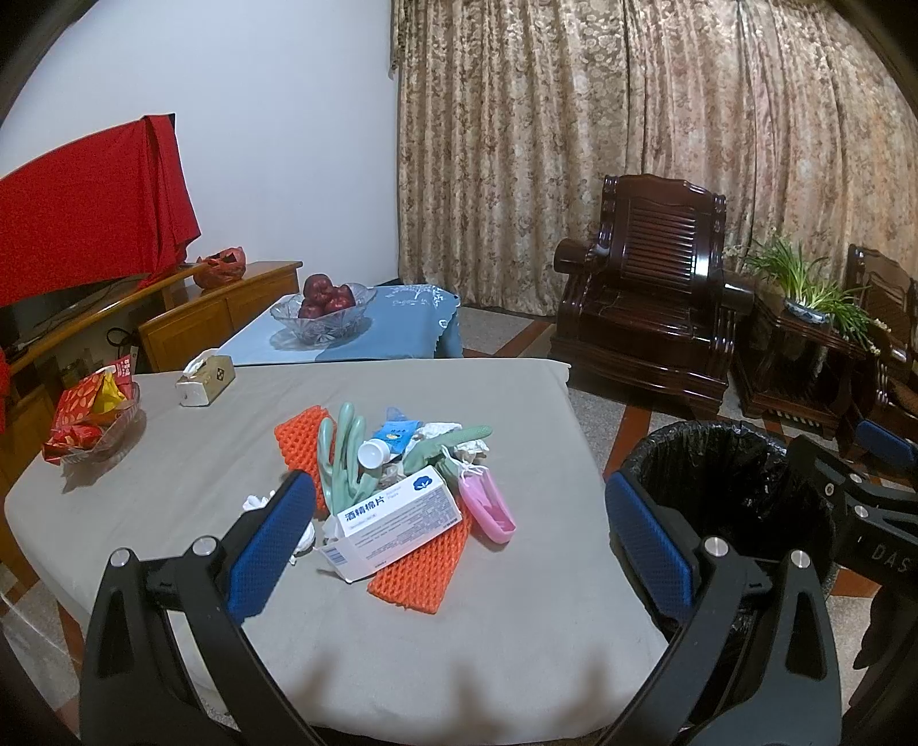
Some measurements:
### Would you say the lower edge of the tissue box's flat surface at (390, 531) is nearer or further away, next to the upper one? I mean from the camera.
Further away

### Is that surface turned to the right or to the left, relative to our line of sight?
To the right

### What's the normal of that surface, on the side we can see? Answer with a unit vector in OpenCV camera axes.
x=0.44, y=0.20, z=-0.88

